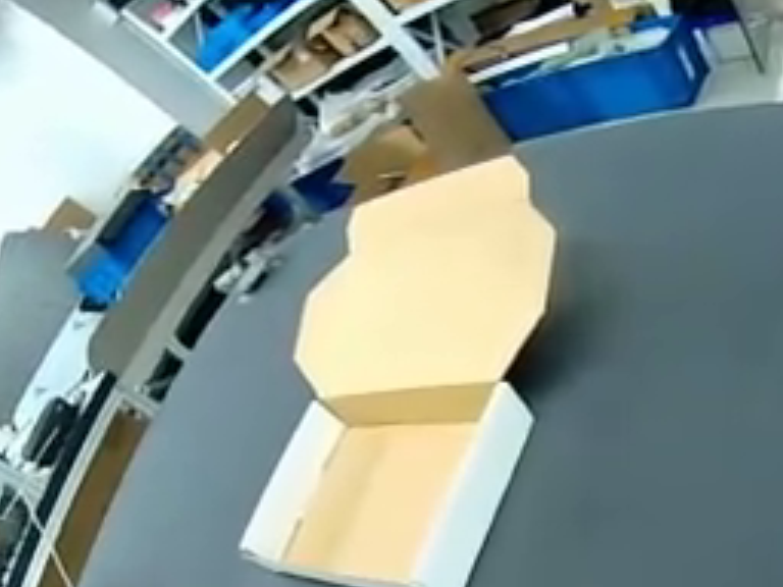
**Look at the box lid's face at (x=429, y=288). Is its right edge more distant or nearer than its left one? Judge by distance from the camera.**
nearer

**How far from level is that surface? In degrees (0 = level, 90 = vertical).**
20 degrees

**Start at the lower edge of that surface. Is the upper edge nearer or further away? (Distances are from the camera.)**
further away

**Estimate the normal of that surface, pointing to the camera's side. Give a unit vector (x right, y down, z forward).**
[-0.73, -0.37, -0.57]

